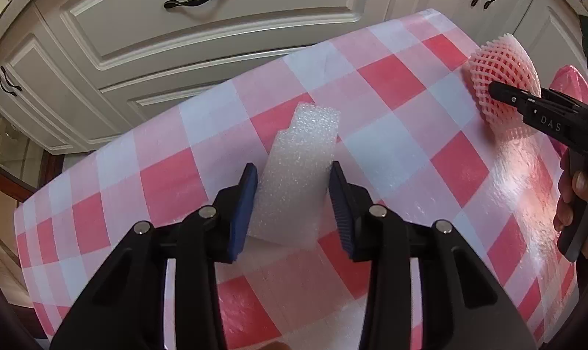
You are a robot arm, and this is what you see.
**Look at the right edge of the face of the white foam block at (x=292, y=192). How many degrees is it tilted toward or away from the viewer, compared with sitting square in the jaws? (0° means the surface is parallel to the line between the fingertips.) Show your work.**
Normal (right, down, forward): x=0.08, y=-0.11, z=-0.99
Line between the fingertips: x=1.00, y=0.00, z=0.02
Result: Away from the viewer by 3 deg.

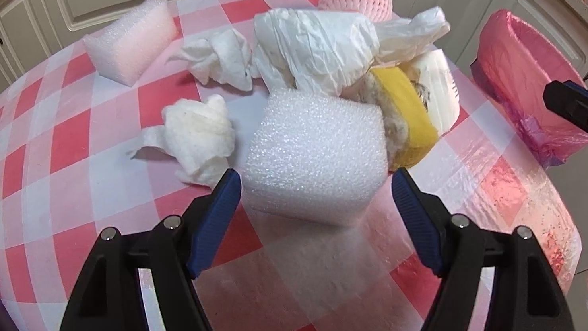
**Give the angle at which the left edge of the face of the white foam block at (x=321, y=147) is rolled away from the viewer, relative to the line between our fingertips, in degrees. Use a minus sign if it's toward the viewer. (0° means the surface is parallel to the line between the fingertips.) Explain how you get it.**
Normal (right, down, forward): x=0.04, y=-0.41, z=-0.91
Line between the fingertips: x=1.00, y=0.01, z=-0.08
Result: -6

